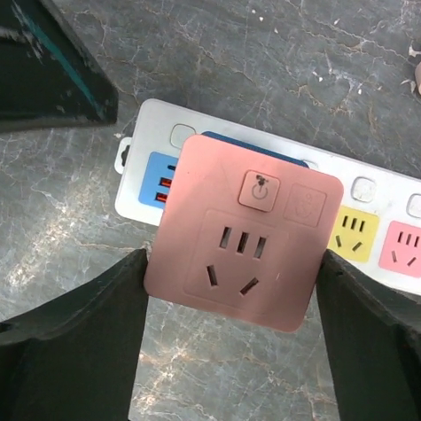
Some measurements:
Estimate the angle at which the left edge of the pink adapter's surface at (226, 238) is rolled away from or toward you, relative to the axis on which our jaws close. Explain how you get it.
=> Normal (right, down, forward): x=-0.01, y=0.06, z=-1.00
Line between the fingertips: x=1.00, y=0.00, z=-0.07
Result: 3 degrees toward me
